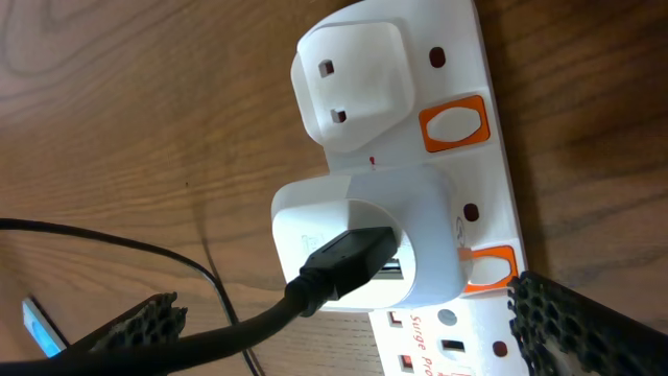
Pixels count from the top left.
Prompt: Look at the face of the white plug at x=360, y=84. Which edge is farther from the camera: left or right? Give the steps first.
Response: Normal (right, down, forward): x=-0.53, y=0.27, z=-0.81
Result: Left.

